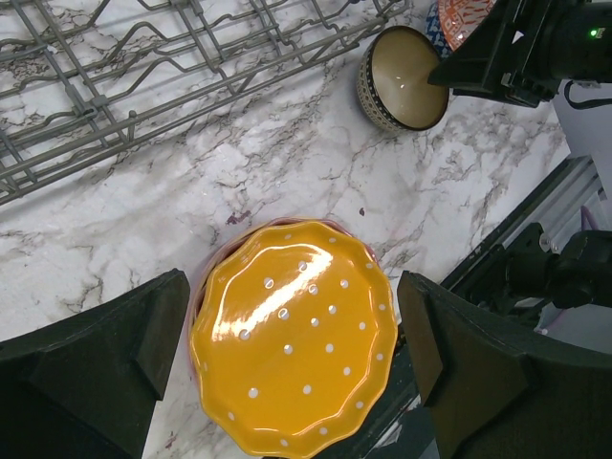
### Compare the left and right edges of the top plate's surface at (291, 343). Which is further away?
Right

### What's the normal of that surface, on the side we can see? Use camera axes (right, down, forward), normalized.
x=0.50, y=-0.09, z=-0.86

